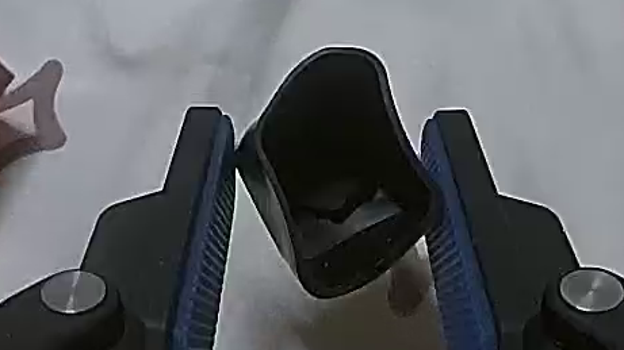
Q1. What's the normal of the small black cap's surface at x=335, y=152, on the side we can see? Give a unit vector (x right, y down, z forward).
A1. [-0.28, 0.11, -0.95]

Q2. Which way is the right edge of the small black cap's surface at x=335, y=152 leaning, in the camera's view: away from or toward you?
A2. Toward.

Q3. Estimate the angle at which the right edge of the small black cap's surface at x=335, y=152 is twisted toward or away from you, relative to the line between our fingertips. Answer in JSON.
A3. {"direction": "toward", "degrees": 16}

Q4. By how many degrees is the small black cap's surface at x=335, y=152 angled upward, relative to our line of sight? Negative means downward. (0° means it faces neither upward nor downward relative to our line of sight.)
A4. -5

